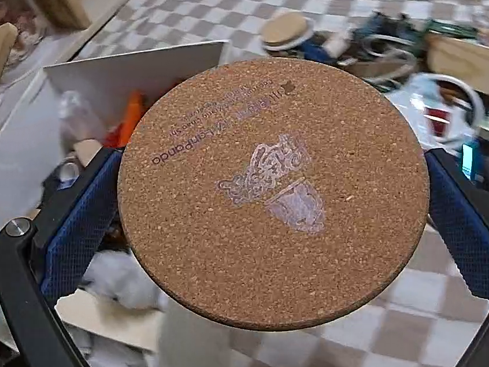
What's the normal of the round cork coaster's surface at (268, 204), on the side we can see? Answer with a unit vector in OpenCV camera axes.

x=-0.11, y=-0.43, z=-0.90

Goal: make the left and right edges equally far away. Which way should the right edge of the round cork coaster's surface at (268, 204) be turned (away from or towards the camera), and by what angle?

turn it 4° away from the camera

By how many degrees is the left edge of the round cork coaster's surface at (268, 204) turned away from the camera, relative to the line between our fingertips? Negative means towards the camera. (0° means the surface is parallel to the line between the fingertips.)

3

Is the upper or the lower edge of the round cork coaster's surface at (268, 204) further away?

upper

